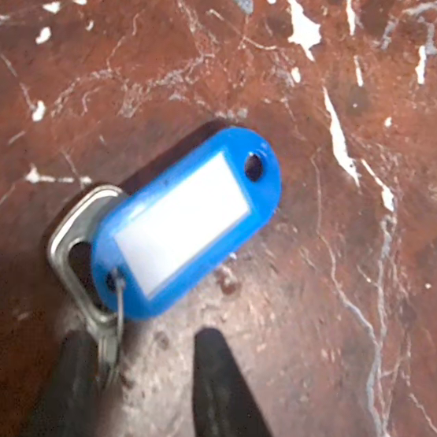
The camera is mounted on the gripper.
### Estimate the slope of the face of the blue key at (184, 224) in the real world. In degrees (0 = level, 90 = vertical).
2°.

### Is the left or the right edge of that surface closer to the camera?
Left.

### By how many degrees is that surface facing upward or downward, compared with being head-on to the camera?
Down by 5°.

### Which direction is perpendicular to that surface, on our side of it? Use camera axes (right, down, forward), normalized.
x=0.48, y=0.07, z=-0.88

